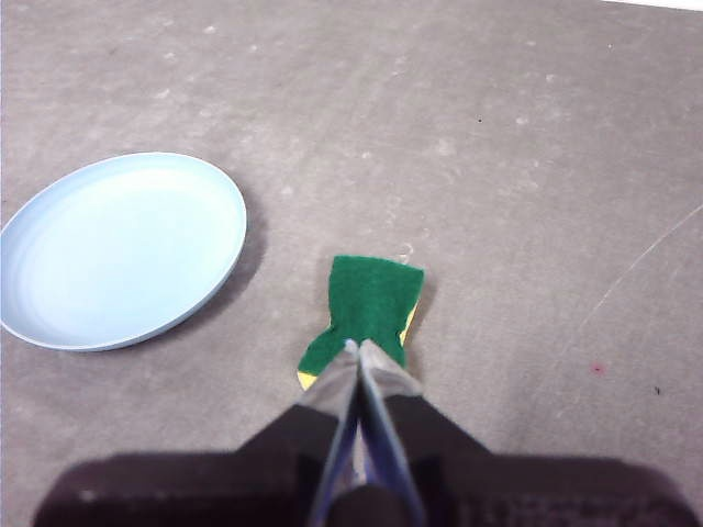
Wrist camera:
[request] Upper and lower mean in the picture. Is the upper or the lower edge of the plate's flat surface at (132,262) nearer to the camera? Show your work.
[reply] Normal (right, down, forward): [-0.05, -0.60, -0.80]
Result: The lower edge
